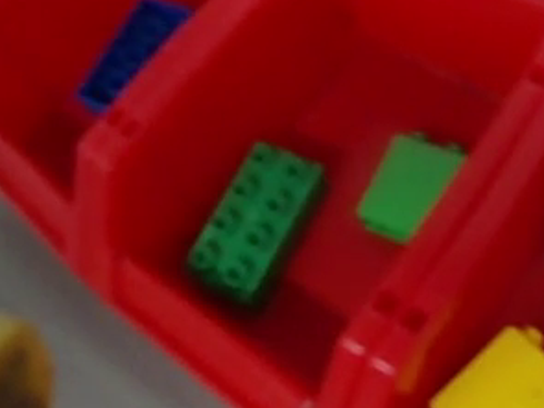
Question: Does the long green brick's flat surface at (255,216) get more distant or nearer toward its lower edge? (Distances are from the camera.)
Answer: nearer

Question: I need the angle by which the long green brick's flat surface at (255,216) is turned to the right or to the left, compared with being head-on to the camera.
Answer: to the left by 14 degrees

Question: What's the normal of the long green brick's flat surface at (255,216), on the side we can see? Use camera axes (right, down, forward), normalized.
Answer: x=-0.21, y=-0.34, z=-0.92

